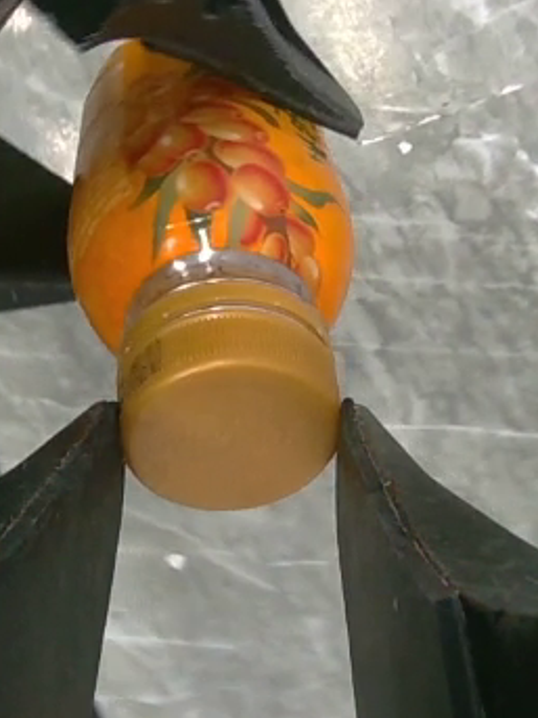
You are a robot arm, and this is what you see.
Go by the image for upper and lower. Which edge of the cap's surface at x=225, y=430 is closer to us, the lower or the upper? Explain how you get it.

Normal (right, down, forward): x=0.10, y=0.58, z=-0.81
Result: upper

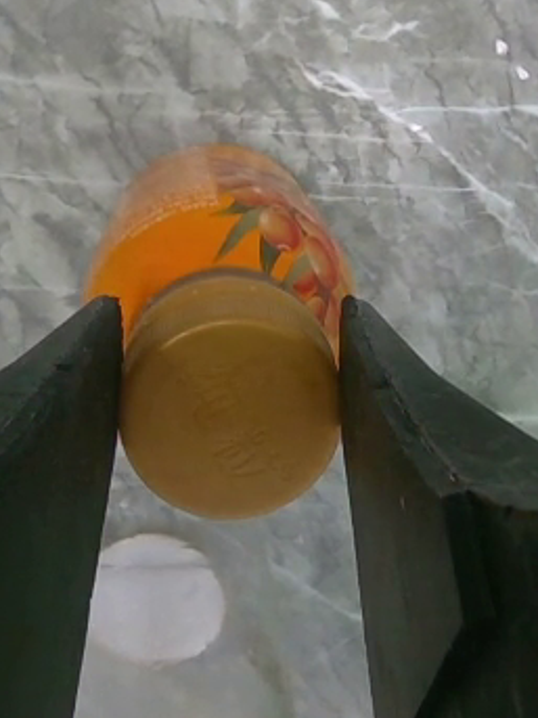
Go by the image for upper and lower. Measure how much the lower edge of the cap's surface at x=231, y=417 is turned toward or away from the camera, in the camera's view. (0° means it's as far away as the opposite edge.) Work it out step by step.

Normal (right, down, forward): x=0.08, y=0.43, z=-0.90
Result: 30° away

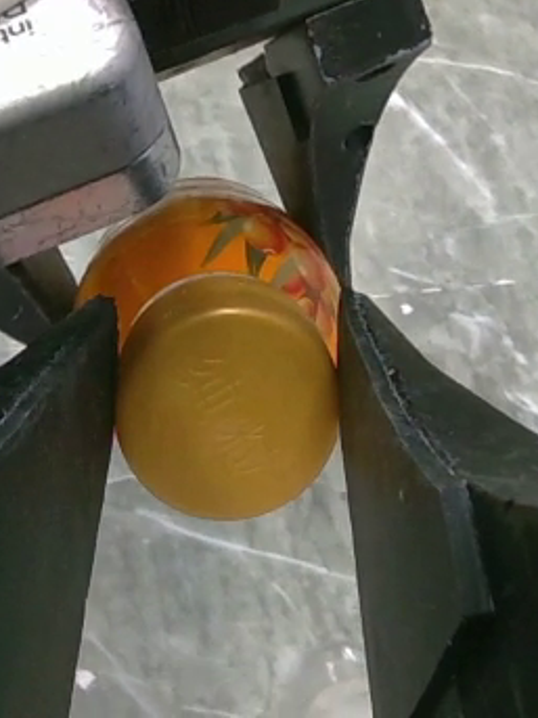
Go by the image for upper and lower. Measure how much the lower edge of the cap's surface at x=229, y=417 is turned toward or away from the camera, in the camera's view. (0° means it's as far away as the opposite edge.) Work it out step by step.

Normal (right, down, forward): x=0.12, y=0.28, z=-0.95
Result: 20° away

